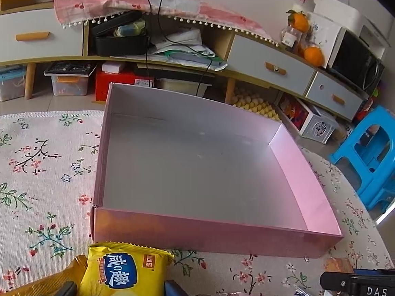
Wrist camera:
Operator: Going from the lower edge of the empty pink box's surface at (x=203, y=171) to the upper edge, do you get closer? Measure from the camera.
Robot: no
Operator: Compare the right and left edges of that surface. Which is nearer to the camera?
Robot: left
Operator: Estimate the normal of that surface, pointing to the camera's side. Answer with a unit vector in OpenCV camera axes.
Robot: (0.33, -0.75, -0.57)
